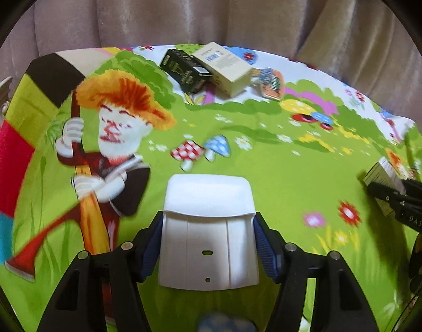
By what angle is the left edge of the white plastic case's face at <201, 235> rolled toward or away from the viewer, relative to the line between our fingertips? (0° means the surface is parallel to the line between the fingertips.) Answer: 5 degrees toward.
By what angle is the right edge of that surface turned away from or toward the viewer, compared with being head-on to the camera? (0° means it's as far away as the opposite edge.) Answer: 3 degrees away.
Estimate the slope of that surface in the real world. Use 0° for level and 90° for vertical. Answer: 12 degrees.
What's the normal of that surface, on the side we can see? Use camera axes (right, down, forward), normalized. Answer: [0.11, -0.49, -0.87]
